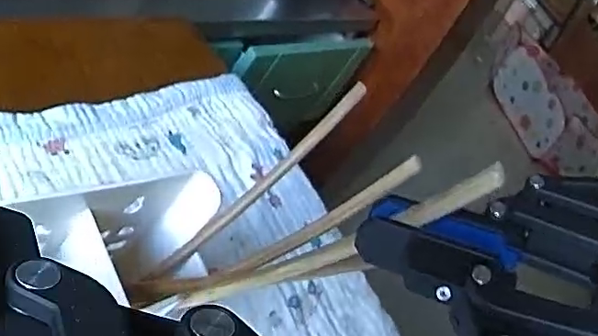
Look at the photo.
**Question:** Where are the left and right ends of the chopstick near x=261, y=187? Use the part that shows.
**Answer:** x=148, y=279 and x=364, y=84

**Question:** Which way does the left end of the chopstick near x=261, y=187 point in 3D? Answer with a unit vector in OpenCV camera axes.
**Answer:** [-0.75, 0.66, -0.04]

